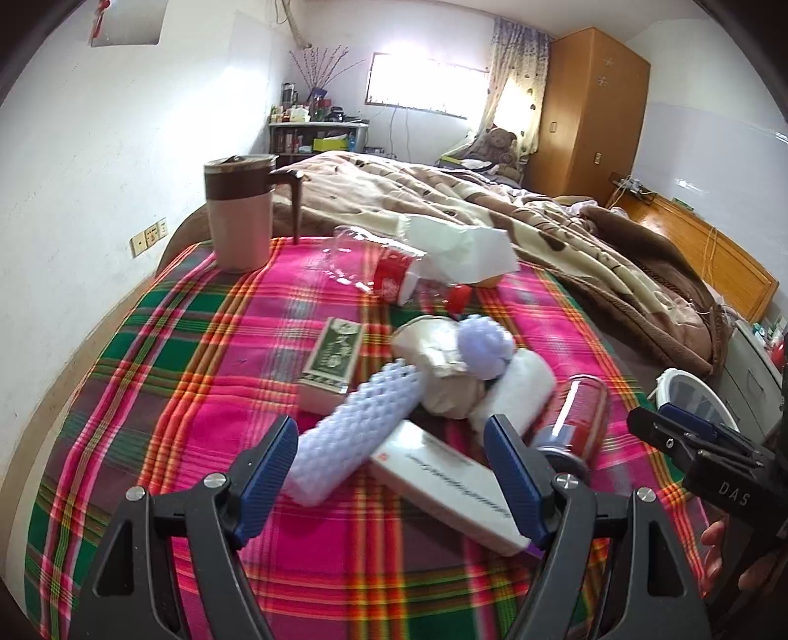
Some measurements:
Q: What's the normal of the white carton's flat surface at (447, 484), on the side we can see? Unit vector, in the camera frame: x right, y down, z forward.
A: (0.14, -0.79, -0.60)
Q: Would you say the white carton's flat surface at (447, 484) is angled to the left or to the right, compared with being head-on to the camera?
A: to the right
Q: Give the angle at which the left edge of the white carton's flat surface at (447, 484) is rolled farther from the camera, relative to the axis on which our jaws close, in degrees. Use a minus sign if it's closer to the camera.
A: -7
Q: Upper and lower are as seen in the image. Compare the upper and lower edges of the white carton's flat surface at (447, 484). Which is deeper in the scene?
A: the upper edge
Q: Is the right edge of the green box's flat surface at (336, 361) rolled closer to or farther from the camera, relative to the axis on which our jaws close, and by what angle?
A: farther from the camera by 10 degrees
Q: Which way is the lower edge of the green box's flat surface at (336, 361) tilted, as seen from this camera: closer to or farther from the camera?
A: closer to the camera
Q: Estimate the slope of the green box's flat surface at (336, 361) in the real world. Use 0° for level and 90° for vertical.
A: 3 degrees
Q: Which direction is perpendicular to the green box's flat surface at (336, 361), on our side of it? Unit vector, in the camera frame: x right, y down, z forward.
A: (0.20, -0.77, -0.61)
